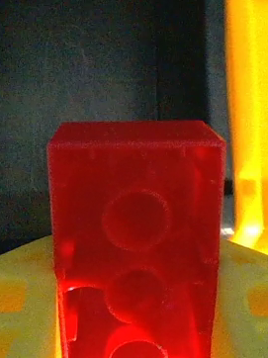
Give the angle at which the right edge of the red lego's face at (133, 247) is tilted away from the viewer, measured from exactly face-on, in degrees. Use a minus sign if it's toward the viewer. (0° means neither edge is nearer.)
3

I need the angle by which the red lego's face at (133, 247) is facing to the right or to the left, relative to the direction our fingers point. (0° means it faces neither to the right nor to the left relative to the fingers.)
Right by 4 degrees.

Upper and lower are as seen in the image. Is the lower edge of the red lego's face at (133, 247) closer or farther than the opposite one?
Farther.

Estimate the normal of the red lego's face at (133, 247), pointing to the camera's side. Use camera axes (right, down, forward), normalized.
[0.05, 0.37, -0.93]

